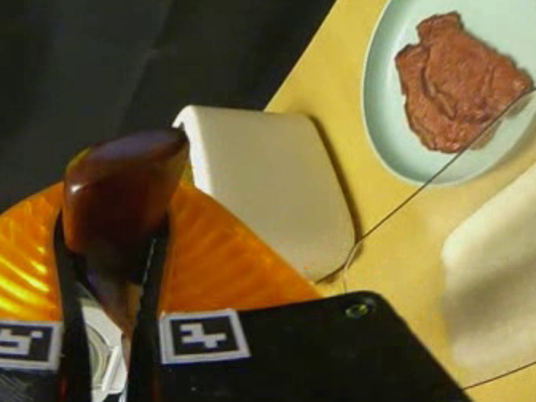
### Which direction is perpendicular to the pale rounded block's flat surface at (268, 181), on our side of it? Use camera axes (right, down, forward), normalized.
[0.54, -0.49, -0.69]

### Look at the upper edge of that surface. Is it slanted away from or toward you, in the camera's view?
Away

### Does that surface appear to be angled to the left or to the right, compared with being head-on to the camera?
Right

